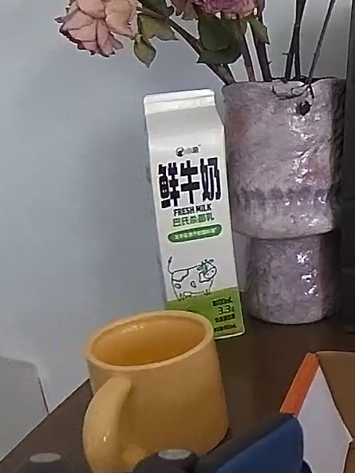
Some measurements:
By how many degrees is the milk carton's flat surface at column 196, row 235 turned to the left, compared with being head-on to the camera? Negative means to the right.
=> -10
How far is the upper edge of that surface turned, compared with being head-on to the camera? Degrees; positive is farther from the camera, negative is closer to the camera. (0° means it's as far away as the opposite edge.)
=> -12
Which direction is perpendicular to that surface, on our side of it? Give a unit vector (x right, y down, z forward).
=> x=0.14, y=0.20, z=-0.97
